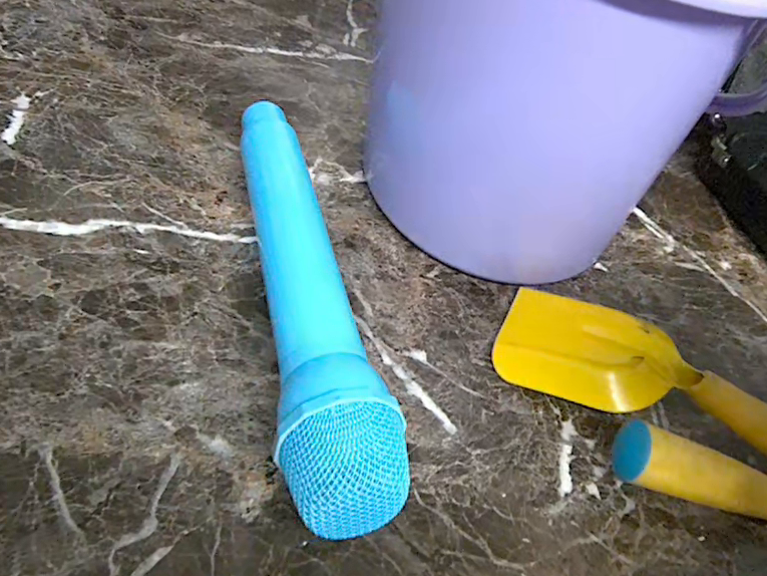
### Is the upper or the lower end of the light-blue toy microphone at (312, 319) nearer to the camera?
Lower

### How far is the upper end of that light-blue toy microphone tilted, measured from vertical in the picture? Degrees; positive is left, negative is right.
14

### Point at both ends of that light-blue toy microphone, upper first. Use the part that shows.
(257, 102) and (366, 533)

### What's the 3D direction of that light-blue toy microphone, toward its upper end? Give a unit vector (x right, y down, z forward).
(-0.26, -0.68, 0.68)

